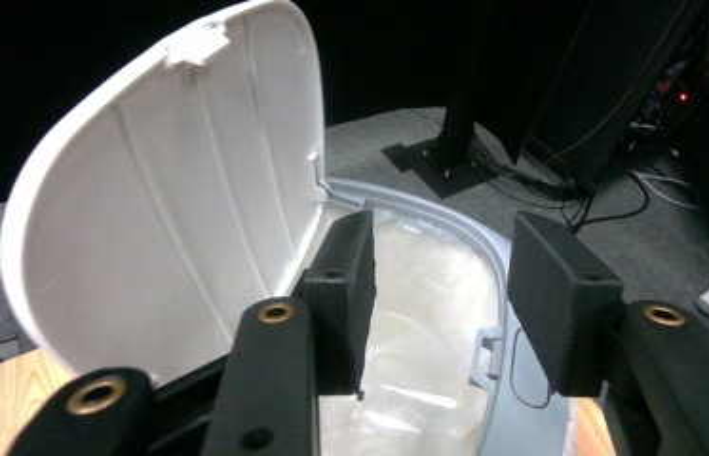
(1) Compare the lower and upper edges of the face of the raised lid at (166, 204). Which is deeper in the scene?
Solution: the lower edge
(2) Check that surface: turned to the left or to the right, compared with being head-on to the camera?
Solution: to the right
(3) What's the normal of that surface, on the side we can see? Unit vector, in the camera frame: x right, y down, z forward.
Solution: x=0.94, y=0.26, z=-0.21
